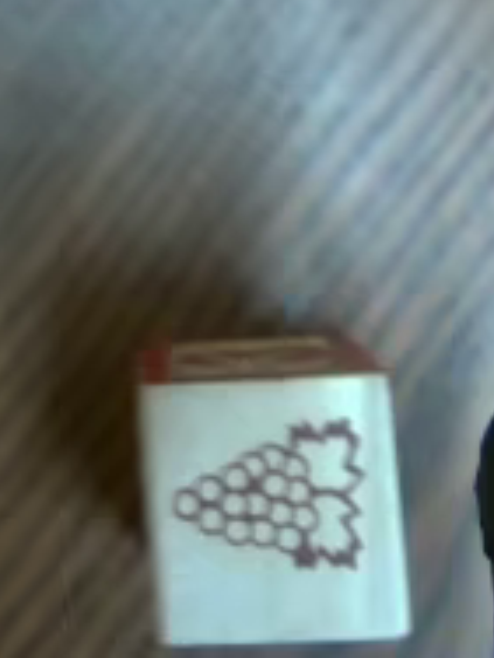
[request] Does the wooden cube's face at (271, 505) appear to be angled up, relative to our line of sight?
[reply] no
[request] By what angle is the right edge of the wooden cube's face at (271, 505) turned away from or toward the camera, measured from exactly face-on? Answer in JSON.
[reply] {"direction": "away", "degrees": 6}
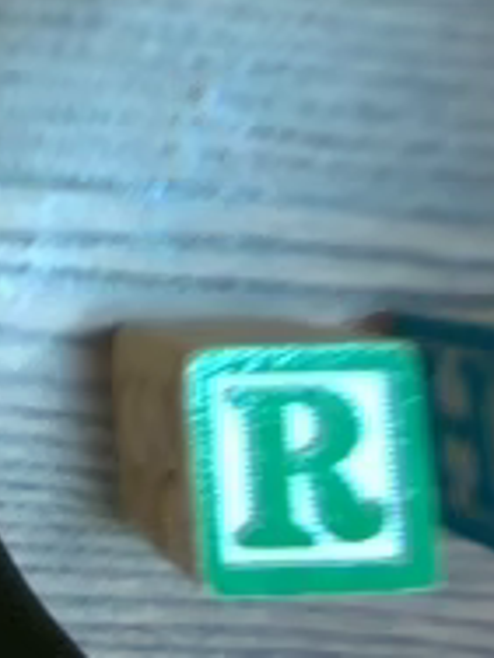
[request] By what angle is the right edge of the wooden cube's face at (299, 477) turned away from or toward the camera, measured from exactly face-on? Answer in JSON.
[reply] {"direction": "away", "degrees": 24}
